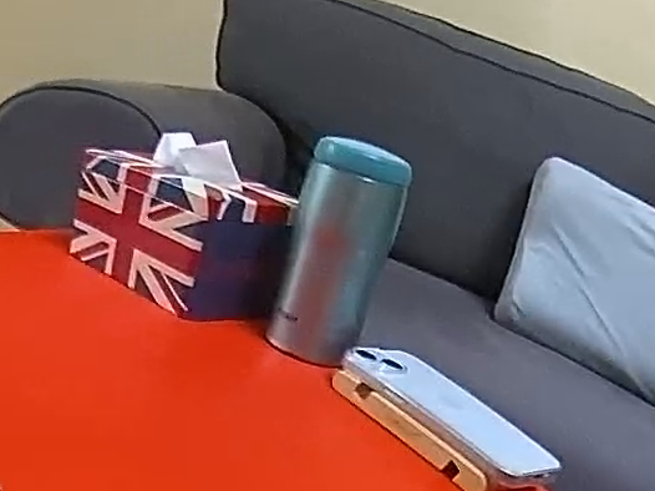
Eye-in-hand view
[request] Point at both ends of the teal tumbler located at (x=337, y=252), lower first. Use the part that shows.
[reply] (x=306, y=362) and (x=365, y=143)
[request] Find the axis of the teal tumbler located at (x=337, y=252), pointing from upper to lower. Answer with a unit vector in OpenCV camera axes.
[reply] x=-0.26, y=0.95, z=0.18
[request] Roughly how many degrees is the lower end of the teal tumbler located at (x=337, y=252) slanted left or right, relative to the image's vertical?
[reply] 15 degrees left
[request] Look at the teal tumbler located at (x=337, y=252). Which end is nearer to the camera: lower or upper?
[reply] the upper end
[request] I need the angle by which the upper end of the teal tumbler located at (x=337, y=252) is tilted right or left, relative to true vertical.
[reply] 2 degrees left
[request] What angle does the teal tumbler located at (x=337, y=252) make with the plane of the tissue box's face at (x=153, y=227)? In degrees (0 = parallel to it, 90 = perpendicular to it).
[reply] 0 degrees
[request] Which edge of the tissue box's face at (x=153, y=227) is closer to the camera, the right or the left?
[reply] the right edge
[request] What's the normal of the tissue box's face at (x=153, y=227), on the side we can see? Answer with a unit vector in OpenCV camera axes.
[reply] x=-0.65, y=-0.05, z=-0.76
